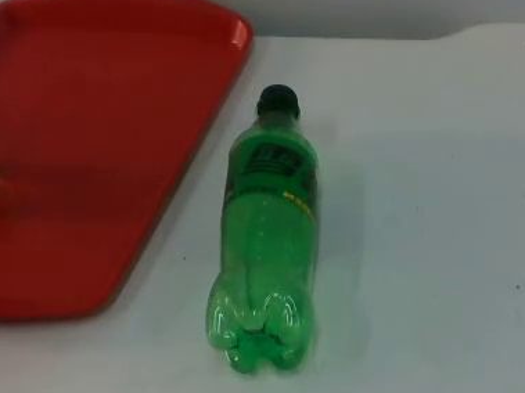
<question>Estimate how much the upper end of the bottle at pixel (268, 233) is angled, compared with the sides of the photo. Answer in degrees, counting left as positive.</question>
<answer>-5</answer>
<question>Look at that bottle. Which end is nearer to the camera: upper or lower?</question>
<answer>the lower end</answer>
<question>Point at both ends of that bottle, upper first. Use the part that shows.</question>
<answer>(281, 85) and (256, 374)</answer>
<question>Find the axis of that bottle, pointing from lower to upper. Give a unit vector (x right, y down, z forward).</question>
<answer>[0.07, -0.69, 0.72]</answer>
